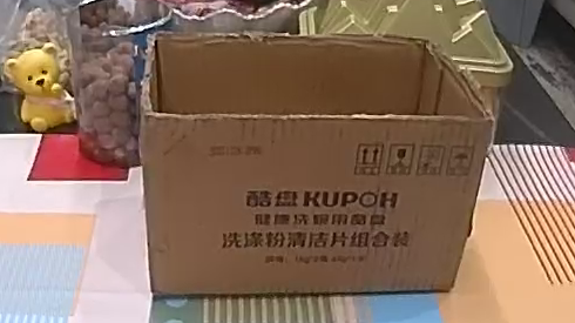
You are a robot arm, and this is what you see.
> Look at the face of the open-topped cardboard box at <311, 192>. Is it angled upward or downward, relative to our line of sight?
down
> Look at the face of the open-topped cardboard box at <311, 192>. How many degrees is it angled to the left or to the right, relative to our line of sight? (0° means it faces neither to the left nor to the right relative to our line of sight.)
right by 9 deg
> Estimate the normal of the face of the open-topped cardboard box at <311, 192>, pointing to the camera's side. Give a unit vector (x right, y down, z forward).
(0.10, 0.53, -0.84)
